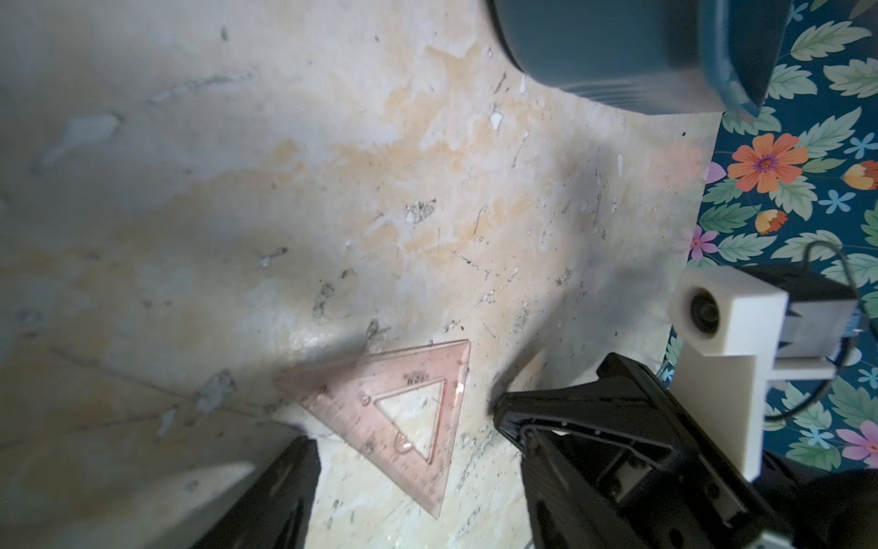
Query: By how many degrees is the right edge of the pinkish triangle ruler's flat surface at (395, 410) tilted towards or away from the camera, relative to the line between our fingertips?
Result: away from the camera by 40°
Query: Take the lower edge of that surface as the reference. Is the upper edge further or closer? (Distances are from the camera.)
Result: closer
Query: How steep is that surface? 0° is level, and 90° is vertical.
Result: 0°
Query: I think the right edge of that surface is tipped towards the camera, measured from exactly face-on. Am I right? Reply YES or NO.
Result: NO
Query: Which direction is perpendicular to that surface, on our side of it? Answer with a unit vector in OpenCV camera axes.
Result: x=0.68, y=0.21, z=-0.70
